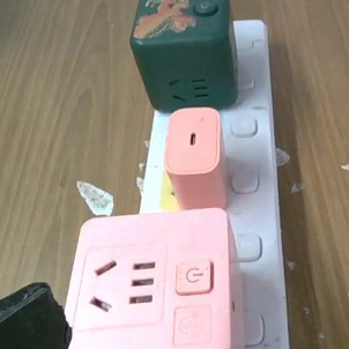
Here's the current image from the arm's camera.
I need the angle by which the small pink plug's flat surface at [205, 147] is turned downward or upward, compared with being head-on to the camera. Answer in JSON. {"direction": "up", "degrees": 36}
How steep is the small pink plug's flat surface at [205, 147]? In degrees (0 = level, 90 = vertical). 3 degrees
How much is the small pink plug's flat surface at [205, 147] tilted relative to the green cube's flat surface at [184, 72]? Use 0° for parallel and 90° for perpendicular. 86 degrees
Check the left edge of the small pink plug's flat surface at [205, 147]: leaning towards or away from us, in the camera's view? away
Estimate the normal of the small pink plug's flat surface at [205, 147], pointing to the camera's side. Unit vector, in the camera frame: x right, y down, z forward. x=-0.20, y=-0.54, z=-0.82
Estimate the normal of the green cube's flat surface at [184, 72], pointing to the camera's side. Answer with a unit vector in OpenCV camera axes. x=-0.04, y=0.80, z=-0.60
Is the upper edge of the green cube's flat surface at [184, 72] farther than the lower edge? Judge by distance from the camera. no
